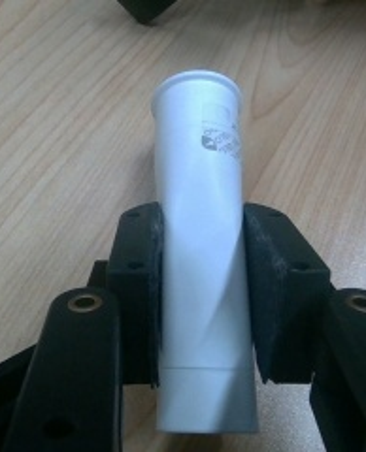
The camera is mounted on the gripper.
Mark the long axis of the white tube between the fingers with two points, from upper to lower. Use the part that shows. (197, 70) and (209, 433)
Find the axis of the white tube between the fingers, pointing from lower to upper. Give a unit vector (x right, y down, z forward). x=-0.01, y=-0.90, z=0.43
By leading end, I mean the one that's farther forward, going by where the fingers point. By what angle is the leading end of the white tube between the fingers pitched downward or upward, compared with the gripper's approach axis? 47 degrees up.
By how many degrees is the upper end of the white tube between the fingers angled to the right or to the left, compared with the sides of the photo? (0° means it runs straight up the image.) 2 degrees left.
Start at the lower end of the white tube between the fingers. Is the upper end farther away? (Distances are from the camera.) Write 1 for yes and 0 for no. 1
